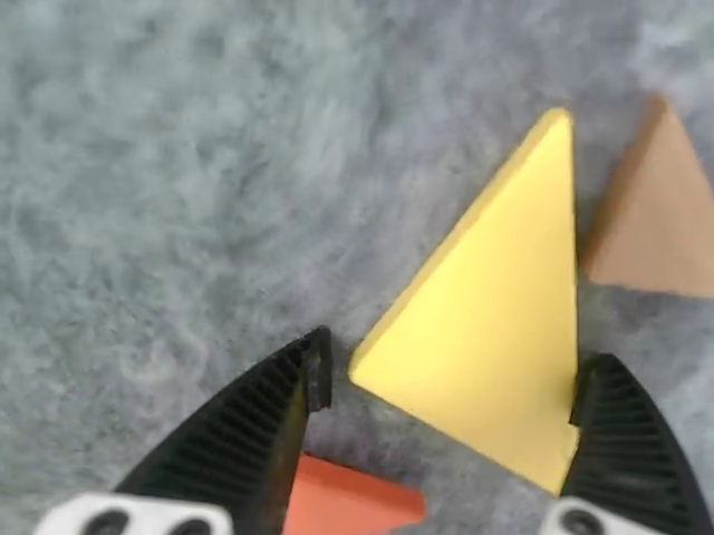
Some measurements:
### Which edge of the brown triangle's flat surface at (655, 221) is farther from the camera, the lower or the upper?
The lower edge.

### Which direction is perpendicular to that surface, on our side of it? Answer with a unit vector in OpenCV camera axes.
(-0.05, 0.52, -0.85)

